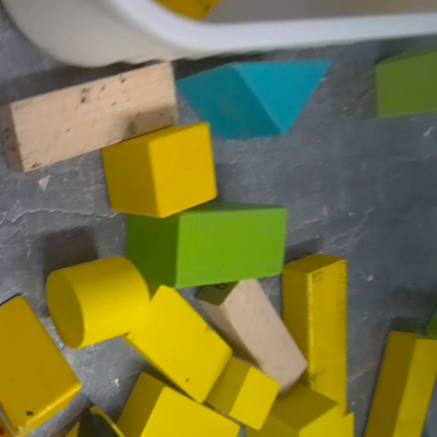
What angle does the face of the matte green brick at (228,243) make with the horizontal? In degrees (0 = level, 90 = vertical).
1 degree
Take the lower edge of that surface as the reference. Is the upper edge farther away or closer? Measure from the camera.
closer
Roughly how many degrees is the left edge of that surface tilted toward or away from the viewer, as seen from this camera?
52 degrees toward the viewer
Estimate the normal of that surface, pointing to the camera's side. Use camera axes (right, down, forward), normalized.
[0.77, 0.11, -0.63]
